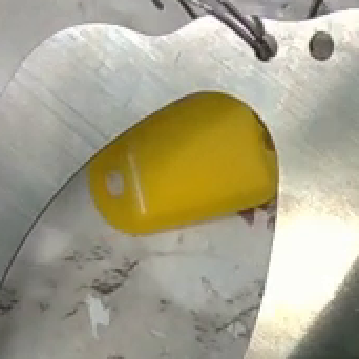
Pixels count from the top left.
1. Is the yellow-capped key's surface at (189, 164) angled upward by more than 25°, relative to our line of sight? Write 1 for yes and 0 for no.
0
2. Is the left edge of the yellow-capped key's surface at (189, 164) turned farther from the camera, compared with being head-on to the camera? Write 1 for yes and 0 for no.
1
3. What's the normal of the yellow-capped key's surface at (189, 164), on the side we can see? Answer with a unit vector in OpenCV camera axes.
[-0.49, 0.25, -0.83]
